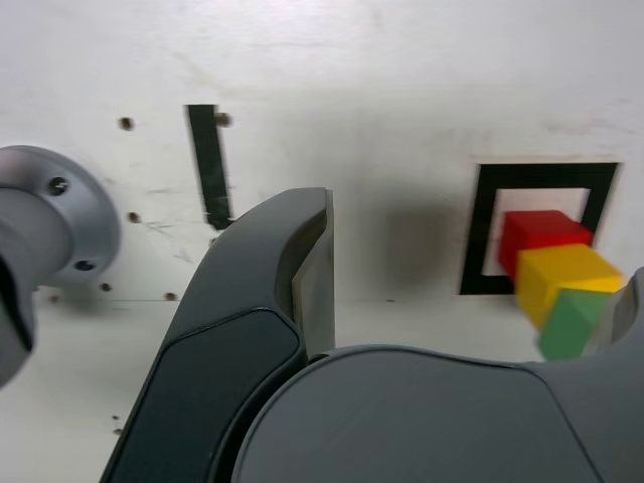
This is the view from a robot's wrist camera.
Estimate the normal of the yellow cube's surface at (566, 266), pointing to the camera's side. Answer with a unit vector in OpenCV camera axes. (-0.21, -0.90, -0.39)
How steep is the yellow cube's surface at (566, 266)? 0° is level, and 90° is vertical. 87 deg
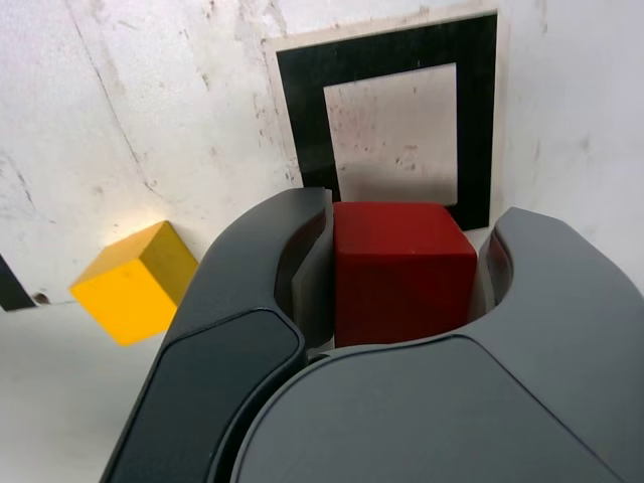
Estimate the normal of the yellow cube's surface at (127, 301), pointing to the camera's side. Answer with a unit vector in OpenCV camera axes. (0.03, 0.47, -0.88)
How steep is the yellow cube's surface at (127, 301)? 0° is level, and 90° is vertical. 1 deg
